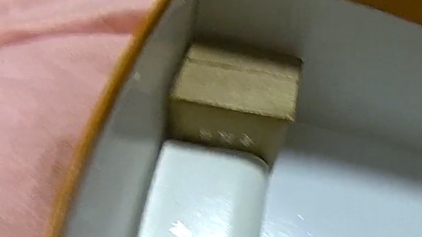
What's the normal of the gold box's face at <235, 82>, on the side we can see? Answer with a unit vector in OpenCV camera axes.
[0.08, -0.56, -0.82]

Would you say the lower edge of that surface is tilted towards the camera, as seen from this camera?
yes

